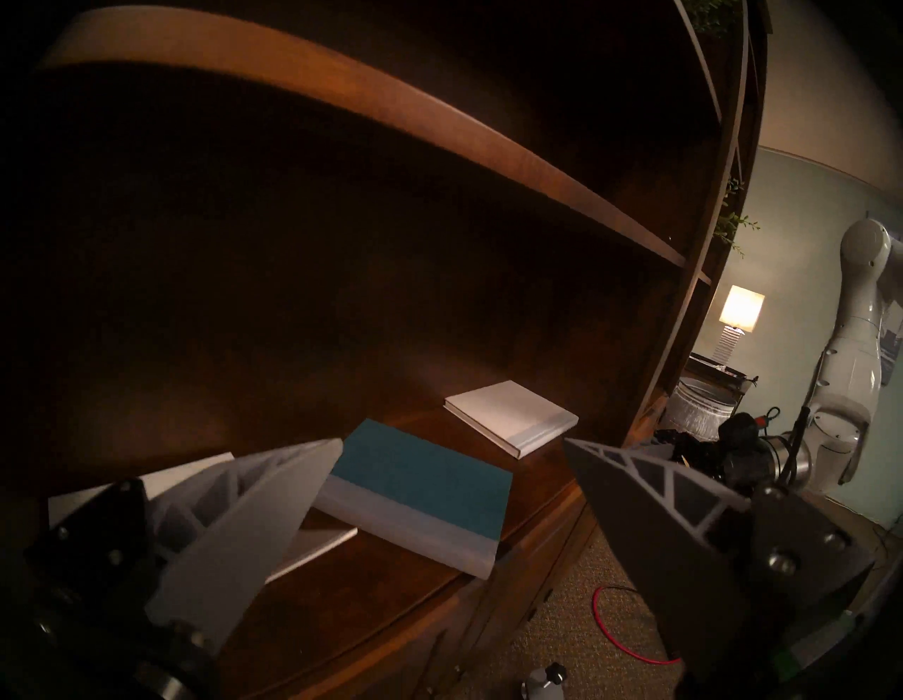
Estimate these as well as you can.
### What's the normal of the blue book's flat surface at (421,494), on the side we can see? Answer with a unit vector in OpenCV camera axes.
x=0.21, y=-0.91, z=-0.35

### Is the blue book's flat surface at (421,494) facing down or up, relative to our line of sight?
up

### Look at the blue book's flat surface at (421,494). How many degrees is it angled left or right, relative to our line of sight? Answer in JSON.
{"direction": "right", "degrees": 14}

